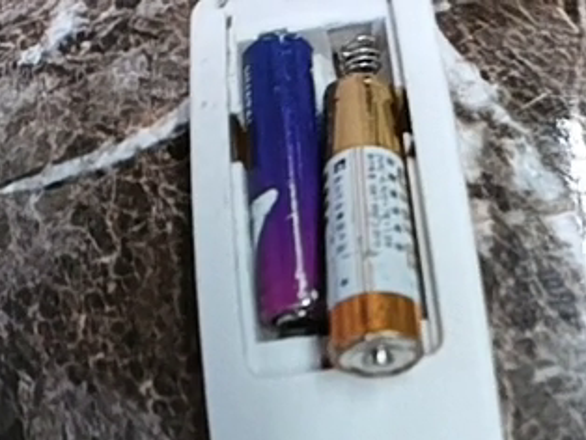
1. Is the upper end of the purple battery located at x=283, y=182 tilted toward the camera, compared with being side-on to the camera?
No
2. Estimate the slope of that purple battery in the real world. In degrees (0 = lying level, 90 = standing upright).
3°
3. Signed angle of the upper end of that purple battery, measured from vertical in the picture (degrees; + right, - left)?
-3
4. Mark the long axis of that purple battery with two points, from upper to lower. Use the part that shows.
x=276, y=32 and x=293, y=332
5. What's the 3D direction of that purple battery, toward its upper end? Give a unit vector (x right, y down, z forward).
x=-0.07, y=-0.91, z=0.42
